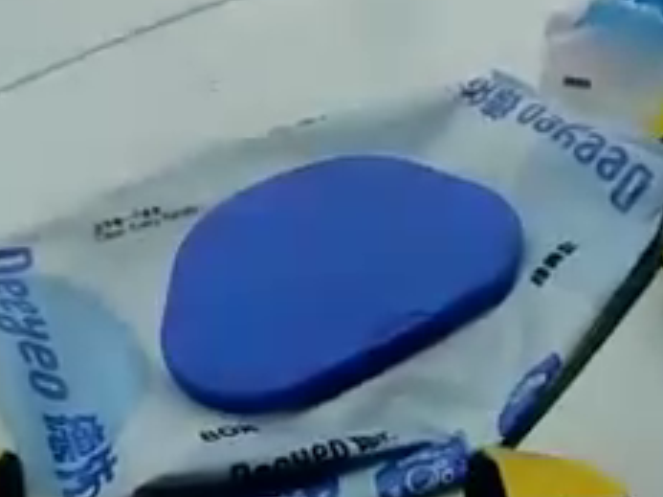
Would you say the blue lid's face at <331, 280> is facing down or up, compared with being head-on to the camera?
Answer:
Up
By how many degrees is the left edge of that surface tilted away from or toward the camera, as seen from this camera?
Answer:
Away by 1°
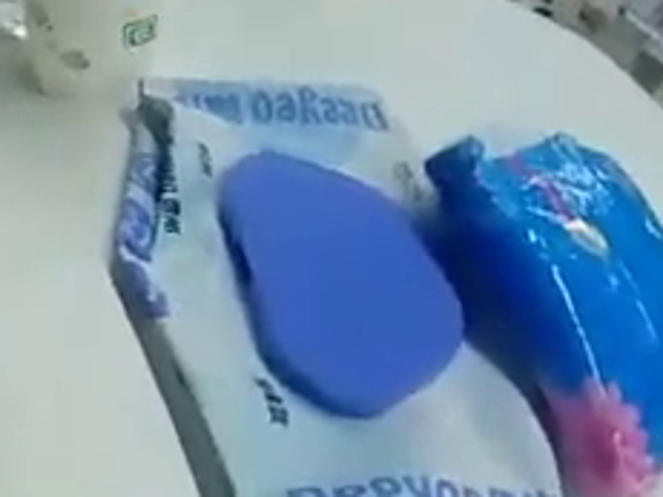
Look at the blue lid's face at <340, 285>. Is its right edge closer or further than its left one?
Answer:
Further
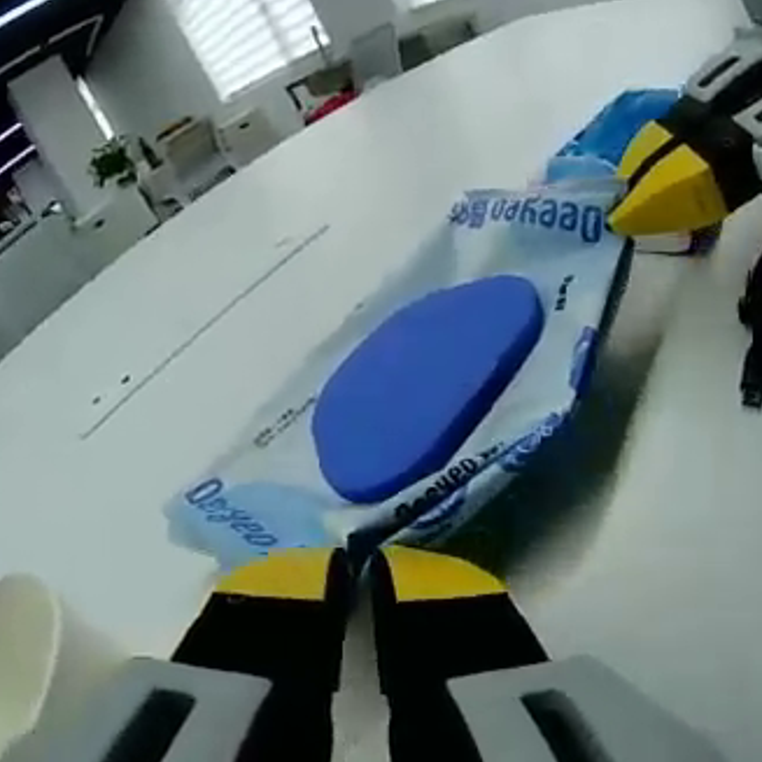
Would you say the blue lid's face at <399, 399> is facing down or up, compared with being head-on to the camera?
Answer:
Up
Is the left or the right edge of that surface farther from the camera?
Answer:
Left
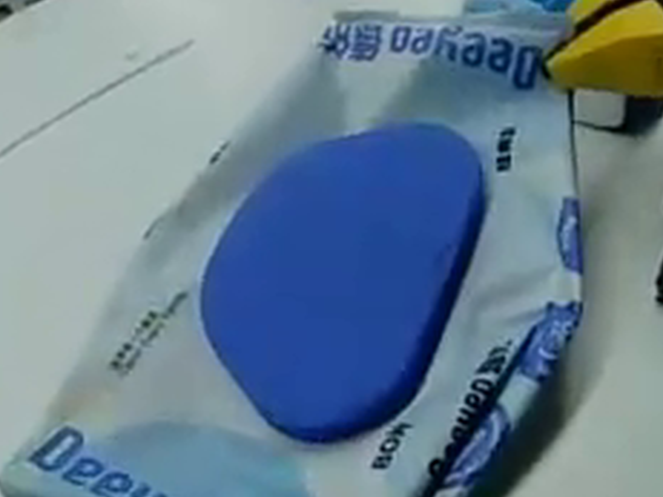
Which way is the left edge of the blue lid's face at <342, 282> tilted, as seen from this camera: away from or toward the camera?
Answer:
Away
